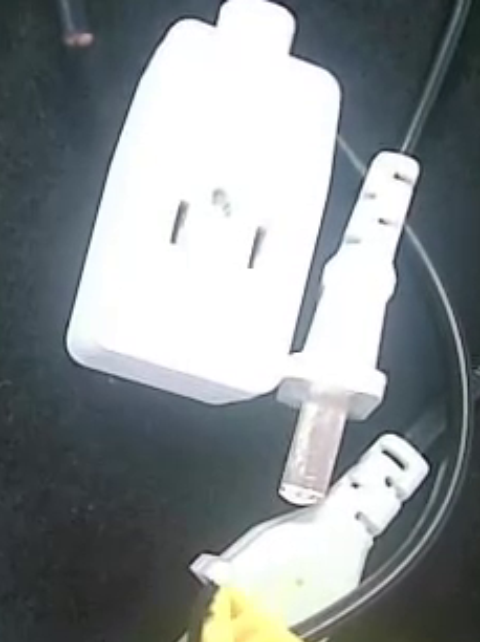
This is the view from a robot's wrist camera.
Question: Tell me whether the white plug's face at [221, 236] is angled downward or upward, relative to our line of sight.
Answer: Upward

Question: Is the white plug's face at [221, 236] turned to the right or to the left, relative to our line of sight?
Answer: To the right

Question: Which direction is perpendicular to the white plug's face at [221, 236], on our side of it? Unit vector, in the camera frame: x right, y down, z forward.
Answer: (0.27, -0.20, -0.94)

